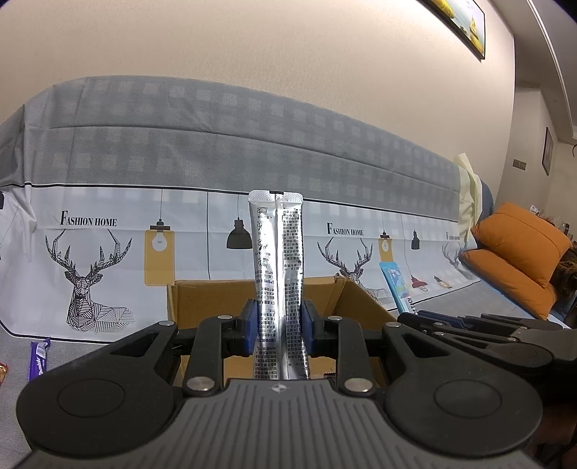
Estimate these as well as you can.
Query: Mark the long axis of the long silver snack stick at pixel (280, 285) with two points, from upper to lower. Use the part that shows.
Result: (276, 189) and (283, 379)
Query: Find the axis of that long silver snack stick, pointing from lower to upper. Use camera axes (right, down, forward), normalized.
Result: x=-0.04, y=-0.97, z=0.23
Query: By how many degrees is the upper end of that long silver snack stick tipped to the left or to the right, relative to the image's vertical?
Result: 2 degrees to the left
